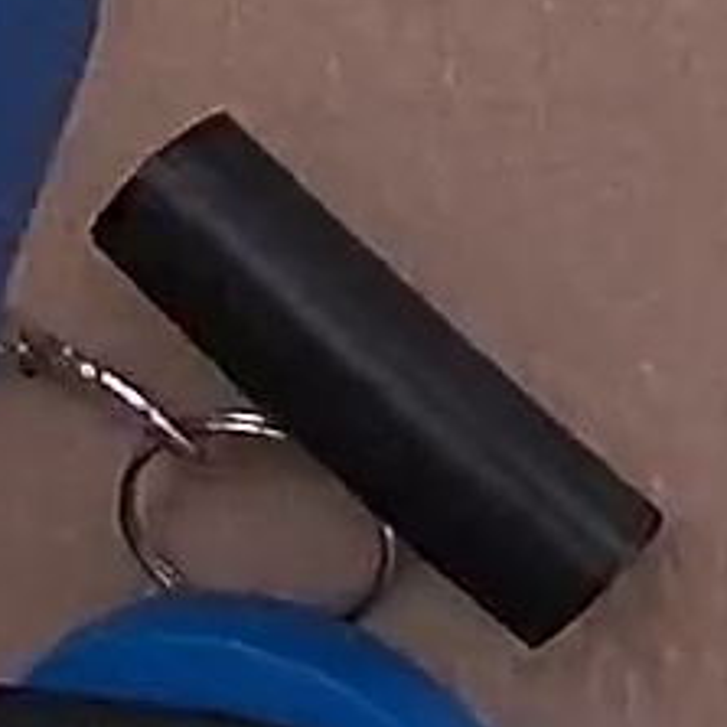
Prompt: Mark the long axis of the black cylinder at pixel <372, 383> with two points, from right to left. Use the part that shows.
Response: <608, 595> and <147, 158>

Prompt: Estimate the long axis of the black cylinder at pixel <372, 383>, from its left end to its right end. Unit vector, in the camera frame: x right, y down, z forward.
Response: (0.71, 0.71, -0.03)

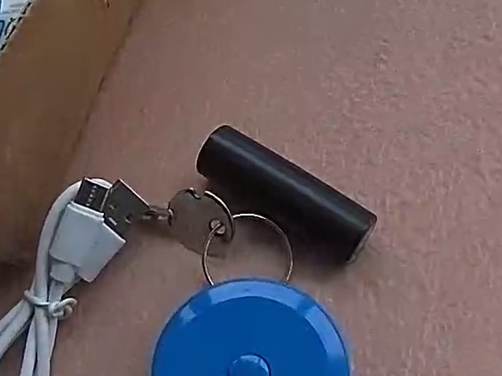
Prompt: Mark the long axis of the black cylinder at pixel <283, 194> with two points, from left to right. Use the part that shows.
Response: <205, 141> and <361, 249>

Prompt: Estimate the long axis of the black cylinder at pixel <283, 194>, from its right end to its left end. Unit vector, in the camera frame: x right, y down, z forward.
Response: (-0.79, -0.55, 0.28)

